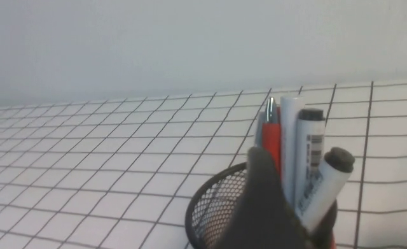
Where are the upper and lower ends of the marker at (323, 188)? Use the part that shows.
(345, 150) and (301, 226)
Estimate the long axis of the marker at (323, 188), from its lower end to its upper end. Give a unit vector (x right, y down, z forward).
[0.33, -0.83, -0.45]
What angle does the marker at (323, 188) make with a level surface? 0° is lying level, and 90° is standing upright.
55 degrees
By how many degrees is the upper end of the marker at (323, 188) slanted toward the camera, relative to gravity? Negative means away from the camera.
-4
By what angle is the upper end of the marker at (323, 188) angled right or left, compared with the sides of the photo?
right by 31 degrees
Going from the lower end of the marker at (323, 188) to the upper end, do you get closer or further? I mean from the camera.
closer
